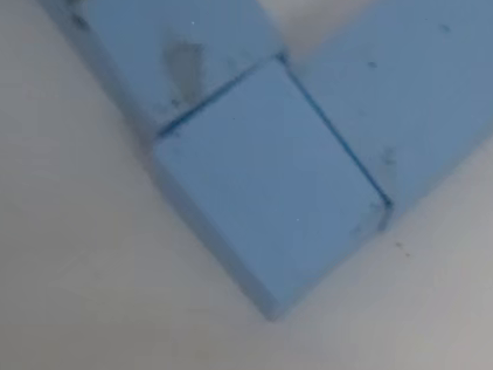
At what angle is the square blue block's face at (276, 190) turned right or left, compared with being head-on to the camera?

Right by 5 degrees

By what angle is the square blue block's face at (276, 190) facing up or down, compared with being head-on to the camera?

Up by 21 degrees

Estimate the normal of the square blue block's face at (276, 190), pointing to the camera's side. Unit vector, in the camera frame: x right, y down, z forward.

[0.05, -0.35, -0.93]

